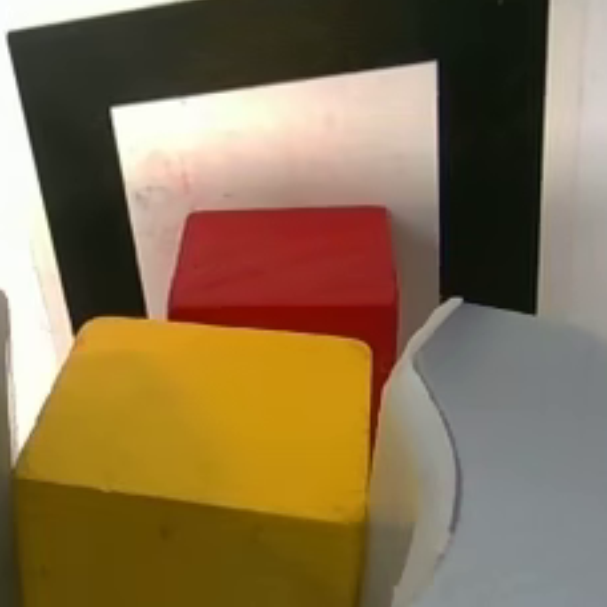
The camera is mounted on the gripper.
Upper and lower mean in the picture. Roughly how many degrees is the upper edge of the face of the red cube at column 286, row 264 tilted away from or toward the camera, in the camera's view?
62 degrees away from the camera

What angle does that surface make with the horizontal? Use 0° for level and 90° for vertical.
90 degrees

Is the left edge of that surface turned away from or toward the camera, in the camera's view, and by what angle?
1 degree away from the camera

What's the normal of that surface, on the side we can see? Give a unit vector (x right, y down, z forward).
x=0.01, y=-0.87, z=-0.49

